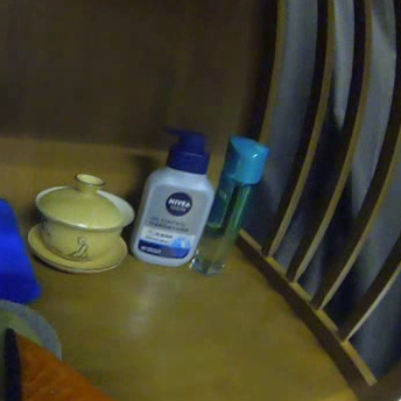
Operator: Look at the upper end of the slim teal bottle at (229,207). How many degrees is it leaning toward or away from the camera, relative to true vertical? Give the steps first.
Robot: Ends: upper (248,139); lower (203,273)
Axis, lower to upper (right, down, forward): x=0.25, y=-0.90, z=-0.35
Up: x=0.29, y=-0.89, z=-0.36
Result: 0°
